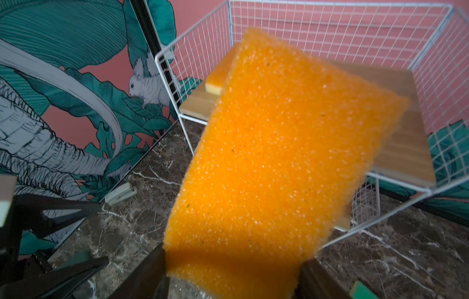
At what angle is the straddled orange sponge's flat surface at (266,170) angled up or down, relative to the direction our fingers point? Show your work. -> Normal (right, down, forward): (-0.12, 0.05, -0.99)
Fingers: (-0.05, -0.42, 0.90)
Result: 22° up
